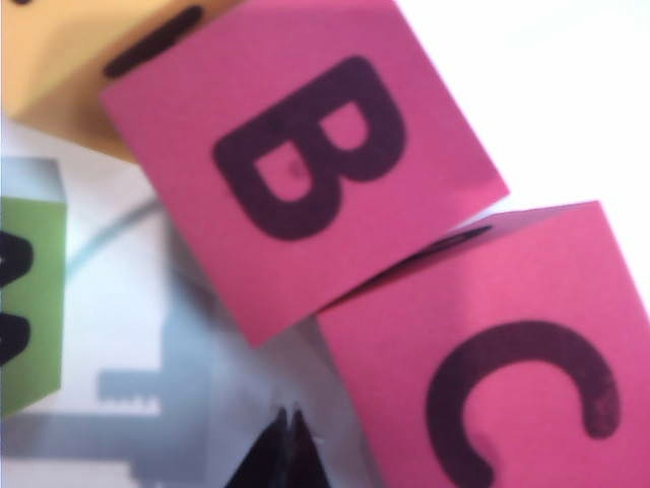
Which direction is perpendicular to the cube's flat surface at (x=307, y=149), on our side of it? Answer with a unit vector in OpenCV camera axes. x=-0.05, y=0.00, z=-1.00
